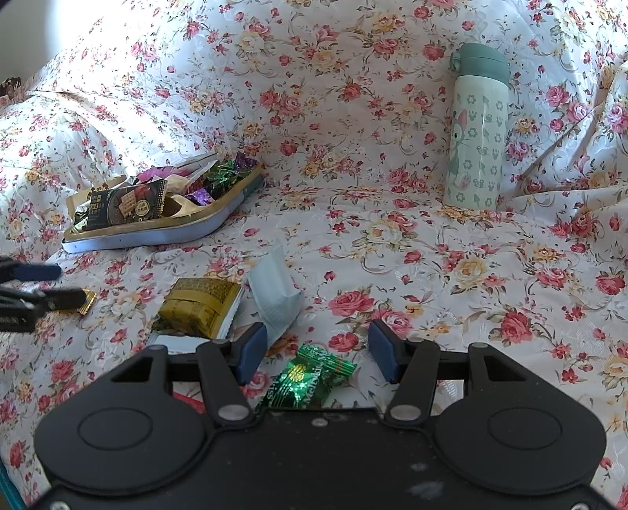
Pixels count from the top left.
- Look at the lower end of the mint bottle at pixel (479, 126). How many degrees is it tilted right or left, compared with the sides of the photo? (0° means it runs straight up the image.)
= Left by 4°.
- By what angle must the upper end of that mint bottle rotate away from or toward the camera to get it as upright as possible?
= Turn it toward the camera by 15°.
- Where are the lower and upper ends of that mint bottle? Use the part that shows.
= (469, 209) and (480, 43)
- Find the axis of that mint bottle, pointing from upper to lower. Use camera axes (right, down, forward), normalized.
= [-0.03, 0.92, 0.39]
